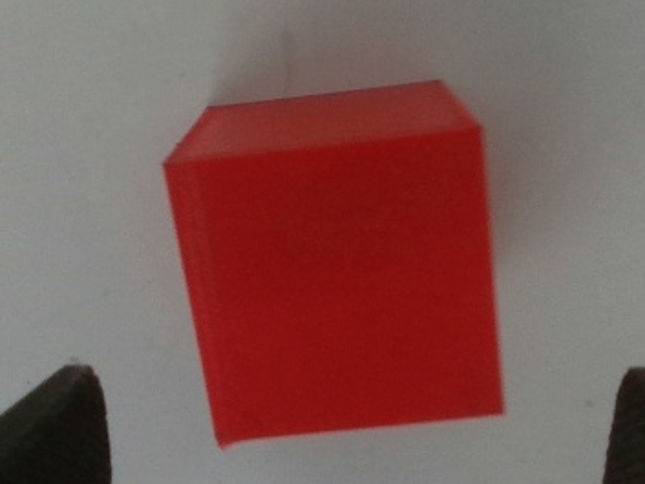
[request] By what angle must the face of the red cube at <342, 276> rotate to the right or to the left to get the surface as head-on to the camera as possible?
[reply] turn it 1 deg left
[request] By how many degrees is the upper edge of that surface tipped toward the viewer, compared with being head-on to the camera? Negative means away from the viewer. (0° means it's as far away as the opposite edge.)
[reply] 22
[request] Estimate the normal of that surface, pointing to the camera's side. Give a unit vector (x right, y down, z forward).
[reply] [0.00, 0.33, -0.94]
